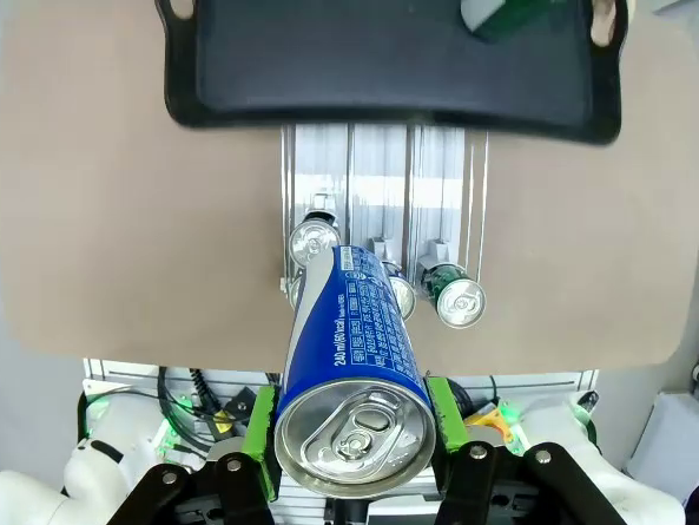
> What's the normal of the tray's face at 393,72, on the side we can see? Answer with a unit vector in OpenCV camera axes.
(0.05, 0.31, -0.95)
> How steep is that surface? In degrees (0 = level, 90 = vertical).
7°
